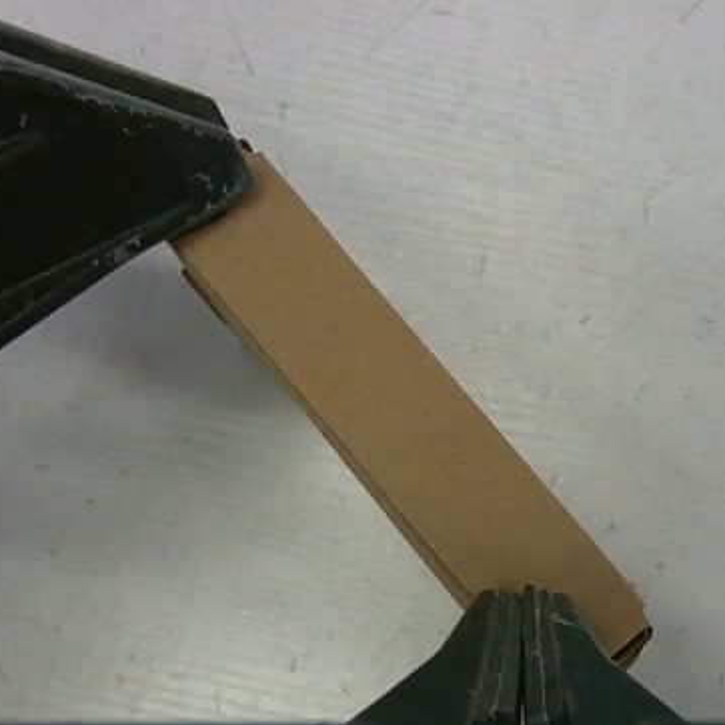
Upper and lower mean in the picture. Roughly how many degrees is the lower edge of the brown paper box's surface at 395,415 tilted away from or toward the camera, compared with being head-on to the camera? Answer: 14° toward the camera.
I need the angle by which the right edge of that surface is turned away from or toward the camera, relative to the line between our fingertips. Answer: 7° away from the camera.
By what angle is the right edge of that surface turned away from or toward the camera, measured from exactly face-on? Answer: 2° toward the camera.
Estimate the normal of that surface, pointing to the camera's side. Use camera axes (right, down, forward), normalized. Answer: (-0.07, -0.31, -0.95)
